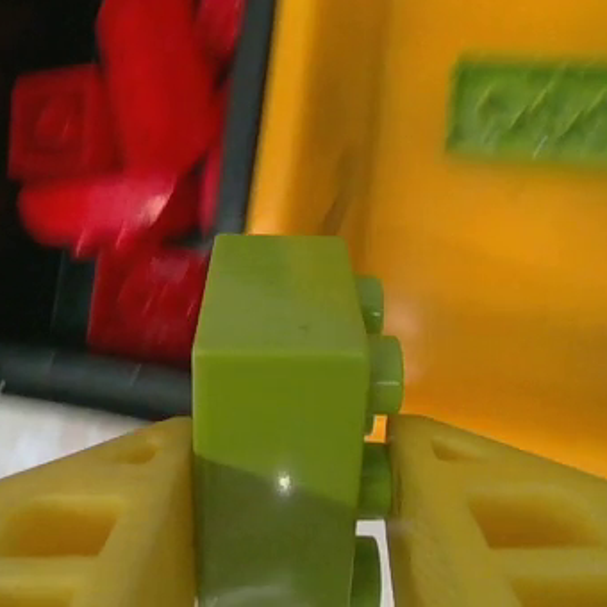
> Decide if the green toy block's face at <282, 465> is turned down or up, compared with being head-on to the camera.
down
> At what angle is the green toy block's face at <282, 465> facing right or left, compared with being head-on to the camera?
right by 1°
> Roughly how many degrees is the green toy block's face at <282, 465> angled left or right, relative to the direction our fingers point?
right by 1°
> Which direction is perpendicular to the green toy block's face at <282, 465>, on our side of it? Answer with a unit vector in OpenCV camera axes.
x=0.03, y=0.48, z=-0.88
